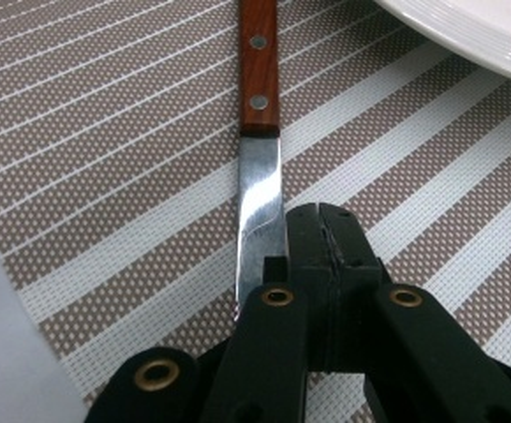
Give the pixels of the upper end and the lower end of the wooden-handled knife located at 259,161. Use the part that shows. 260,0 and 258,309
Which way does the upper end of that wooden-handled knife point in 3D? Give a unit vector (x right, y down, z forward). x=0.01, y=-0.94, z=0.35
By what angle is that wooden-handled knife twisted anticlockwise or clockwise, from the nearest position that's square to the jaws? 1° anticlockwise.
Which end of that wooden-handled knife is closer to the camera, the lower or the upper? The lower end.
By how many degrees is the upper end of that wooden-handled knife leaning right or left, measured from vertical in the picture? 0°.
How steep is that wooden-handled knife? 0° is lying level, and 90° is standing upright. 4°.
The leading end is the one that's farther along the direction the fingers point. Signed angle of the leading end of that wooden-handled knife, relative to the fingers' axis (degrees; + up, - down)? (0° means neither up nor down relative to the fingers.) 52
